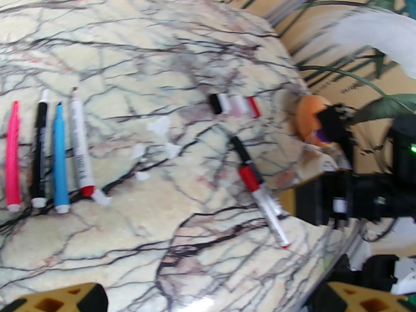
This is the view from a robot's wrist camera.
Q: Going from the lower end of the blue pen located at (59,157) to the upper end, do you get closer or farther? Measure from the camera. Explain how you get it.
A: Ends: upper (60,102); lower (63,213)
Axis, lower to upper (right, down, forward): x=-0.23, y=-0.93, z=0.29
Result: farther
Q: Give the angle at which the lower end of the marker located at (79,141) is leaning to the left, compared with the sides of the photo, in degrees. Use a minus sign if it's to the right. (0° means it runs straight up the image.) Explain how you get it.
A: Ends: lower (89,196); upper (75,87)
Result: -7
